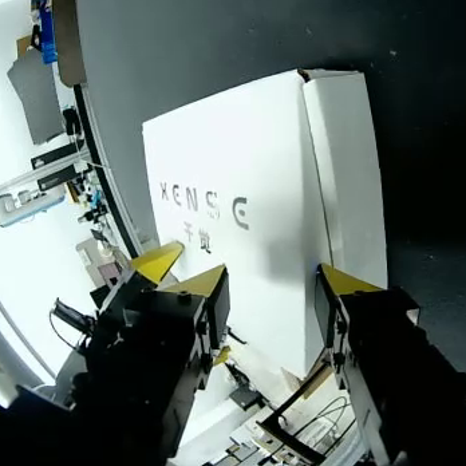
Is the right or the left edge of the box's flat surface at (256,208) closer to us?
Right.
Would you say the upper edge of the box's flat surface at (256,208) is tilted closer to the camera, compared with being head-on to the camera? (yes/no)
Yes.
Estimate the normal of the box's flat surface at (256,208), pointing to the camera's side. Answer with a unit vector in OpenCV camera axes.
x=-0.80, y=0.29, z=-0.52
